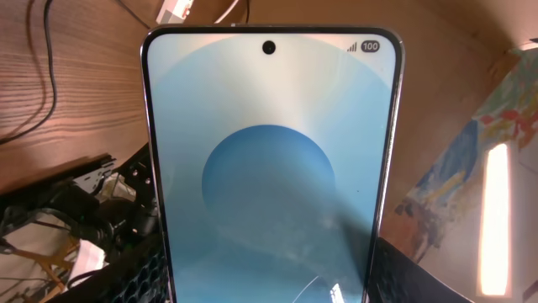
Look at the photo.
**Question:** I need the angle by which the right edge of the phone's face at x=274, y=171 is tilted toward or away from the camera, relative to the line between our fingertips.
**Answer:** 1 degree toward

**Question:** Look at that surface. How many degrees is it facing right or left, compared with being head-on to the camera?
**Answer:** 0 degrees

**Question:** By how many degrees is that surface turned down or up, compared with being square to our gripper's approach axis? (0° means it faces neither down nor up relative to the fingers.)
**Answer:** 8 degrees up

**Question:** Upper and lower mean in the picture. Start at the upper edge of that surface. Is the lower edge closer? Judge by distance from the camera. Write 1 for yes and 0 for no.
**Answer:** 0

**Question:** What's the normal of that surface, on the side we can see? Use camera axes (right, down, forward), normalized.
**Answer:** (-0.02, 0.30, -0.95)

